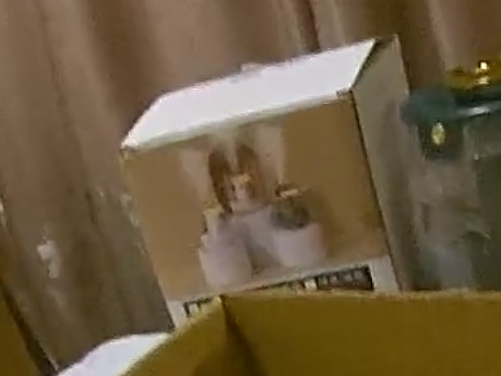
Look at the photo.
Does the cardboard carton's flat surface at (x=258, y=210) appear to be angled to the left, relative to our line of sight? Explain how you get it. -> Normal (right, down, forward): [-0.30, 0.34, -0.89]
Result: yes
